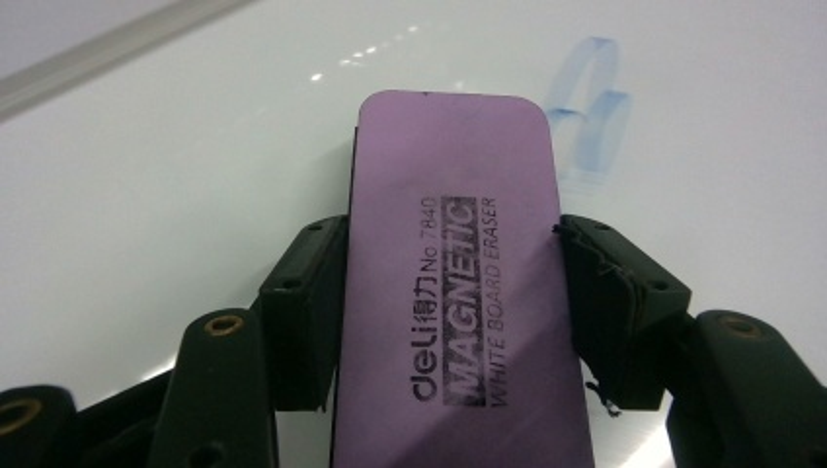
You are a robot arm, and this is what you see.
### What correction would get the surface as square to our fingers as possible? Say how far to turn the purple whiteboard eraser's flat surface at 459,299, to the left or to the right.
turn it 5° left

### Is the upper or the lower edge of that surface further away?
upper

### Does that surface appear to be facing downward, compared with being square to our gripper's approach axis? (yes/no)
no

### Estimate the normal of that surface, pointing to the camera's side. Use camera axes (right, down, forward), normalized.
(0.06, -0.38, -0.92)

